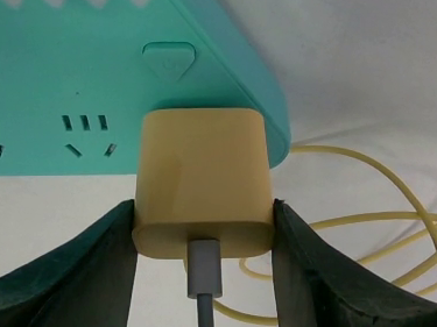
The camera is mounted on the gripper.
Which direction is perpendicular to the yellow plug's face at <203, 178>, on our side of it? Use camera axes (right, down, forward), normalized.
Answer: [0.00, -0.51, -0.86]
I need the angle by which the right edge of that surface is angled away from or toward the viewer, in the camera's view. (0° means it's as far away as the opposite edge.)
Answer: 2 deg toward the viewer
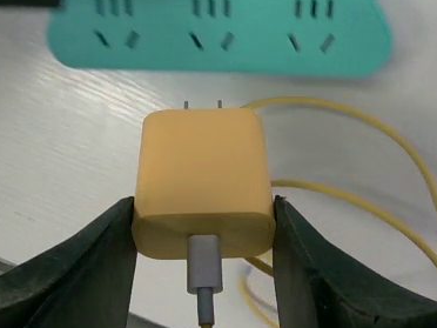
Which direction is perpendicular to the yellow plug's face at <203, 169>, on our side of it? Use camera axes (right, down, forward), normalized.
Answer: [-0.02, -0.62, -0.79]
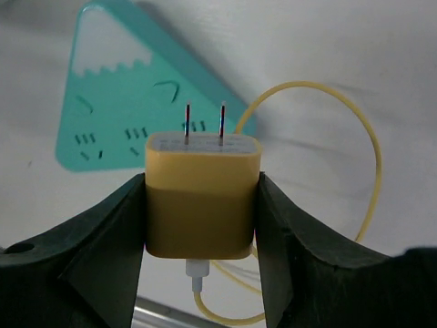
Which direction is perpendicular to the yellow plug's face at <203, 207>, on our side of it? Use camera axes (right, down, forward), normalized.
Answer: [0.02, 0.28, -0.96]
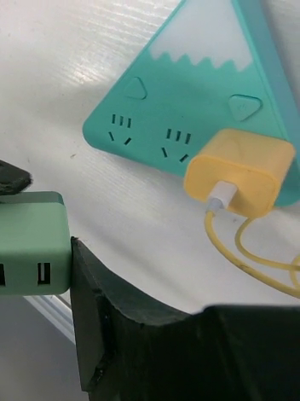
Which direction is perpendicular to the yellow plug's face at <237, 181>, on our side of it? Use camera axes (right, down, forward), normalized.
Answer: [-0.41, 0.42, -0.81]
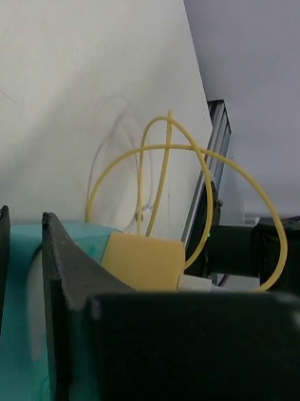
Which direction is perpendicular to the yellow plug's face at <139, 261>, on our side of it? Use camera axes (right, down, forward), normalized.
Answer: [-0.08, -0.48, -0.87]
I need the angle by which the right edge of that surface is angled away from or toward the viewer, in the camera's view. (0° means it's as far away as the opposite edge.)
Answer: 6 deg toward the viewer
